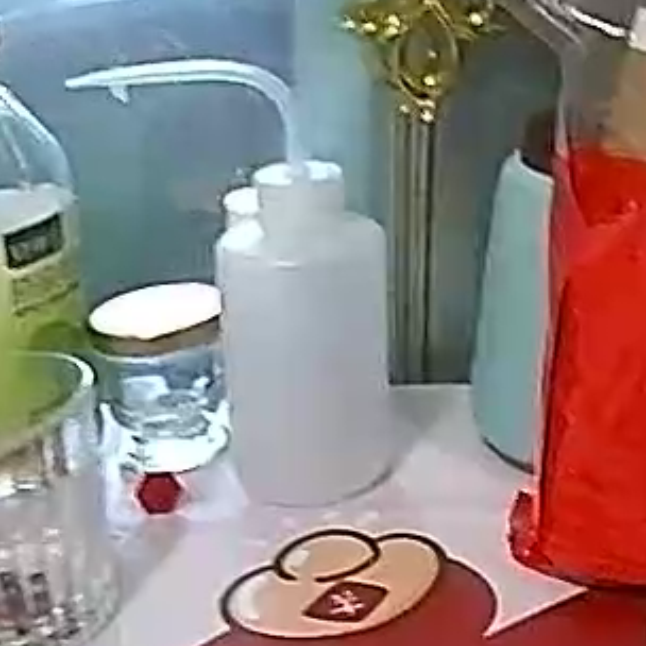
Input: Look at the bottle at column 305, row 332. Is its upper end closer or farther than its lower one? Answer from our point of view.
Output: Closer
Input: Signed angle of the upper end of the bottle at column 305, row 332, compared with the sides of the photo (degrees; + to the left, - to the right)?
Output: 1
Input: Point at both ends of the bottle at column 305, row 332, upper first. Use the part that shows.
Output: column 303, row 161 and column 311, row 505
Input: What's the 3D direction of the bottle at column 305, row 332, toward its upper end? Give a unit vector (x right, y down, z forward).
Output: (-0.04, -0.96, -0.27)
